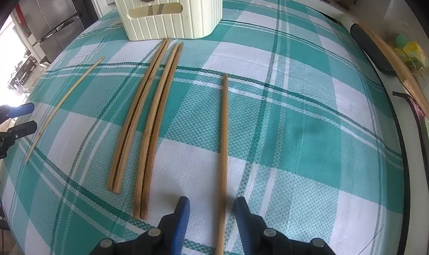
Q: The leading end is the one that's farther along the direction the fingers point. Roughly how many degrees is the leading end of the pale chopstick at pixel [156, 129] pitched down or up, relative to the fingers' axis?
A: 55° up
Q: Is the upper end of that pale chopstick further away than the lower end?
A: yes
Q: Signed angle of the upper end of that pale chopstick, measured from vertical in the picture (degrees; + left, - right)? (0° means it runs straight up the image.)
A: -13
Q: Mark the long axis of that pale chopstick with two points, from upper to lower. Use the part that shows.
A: [182, 42] and [142, 219]
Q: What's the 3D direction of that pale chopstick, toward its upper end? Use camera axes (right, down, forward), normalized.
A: (0.05, -0.86, 0.50)
